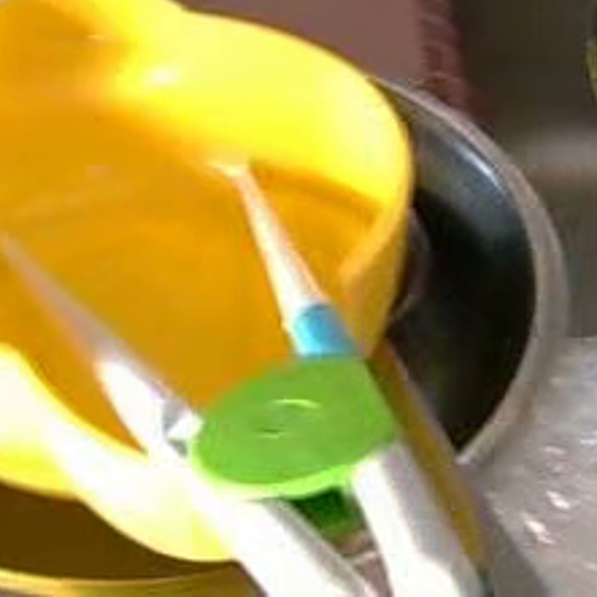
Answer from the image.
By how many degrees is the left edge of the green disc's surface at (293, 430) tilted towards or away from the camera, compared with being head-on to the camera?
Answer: 8° away
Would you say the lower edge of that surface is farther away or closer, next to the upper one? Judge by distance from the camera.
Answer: closer
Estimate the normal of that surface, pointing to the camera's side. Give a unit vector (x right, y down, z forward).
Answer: [-0.10, -0.76, -0.64]
